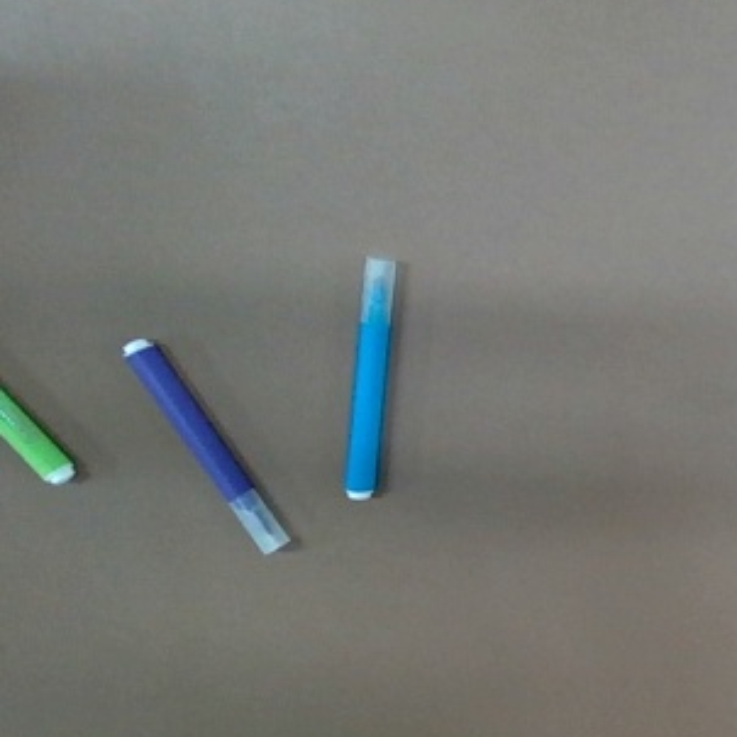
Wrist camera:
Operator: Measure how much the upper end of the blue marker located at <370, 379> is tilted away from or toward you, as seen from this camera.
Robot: Toward by 11 degrees.
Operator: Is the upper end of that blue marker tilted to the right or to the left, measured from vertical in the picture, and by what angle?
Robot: Right by 5 degrees.
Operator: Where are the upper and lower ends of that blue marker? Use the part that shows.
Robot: <382, 258> and <359, 499>
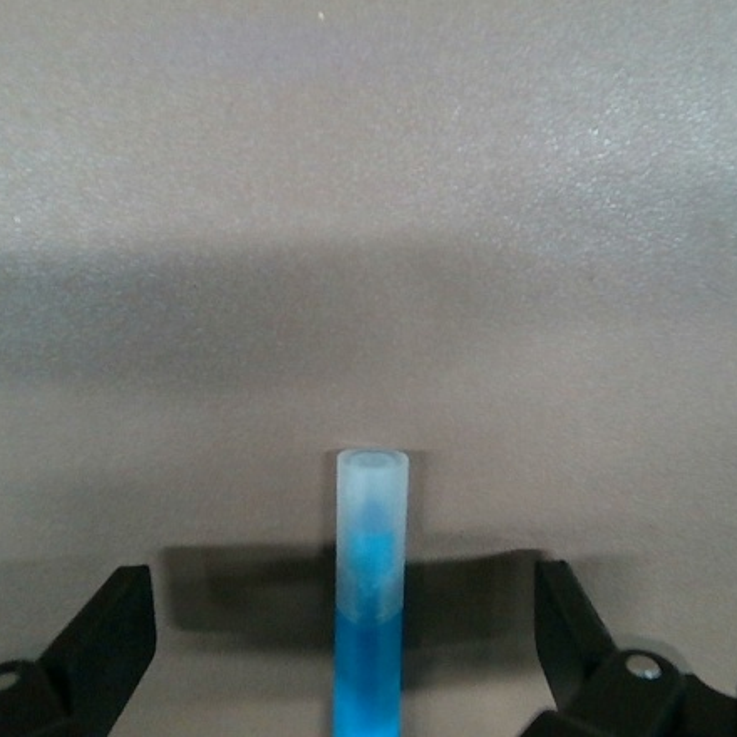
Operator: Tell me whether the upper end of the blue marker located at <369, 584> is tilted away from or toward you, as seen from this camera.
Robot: Toward.
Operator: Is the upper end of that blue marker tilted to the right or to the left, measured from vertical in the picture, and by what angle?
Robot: Right by 1 degree.
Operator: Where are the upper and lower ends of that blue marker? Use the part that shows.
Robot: <372, 451> and <366, 736>
